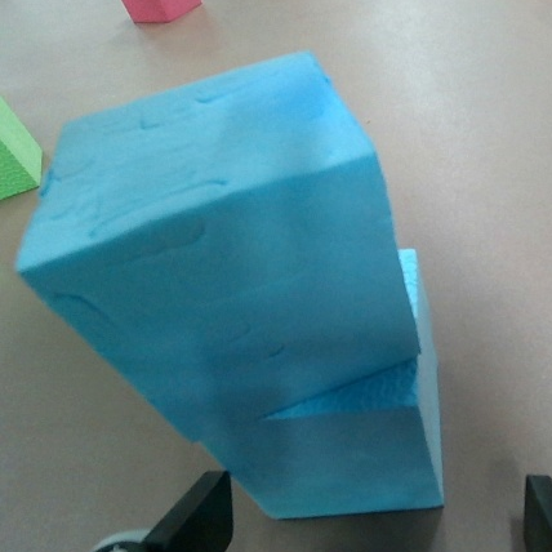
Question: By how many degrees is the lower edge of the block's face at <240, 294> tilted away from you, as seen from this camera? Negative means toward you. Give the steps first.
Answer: Normal (right, down, forward): [0.10, 0.63, -0.77]
Result: 41

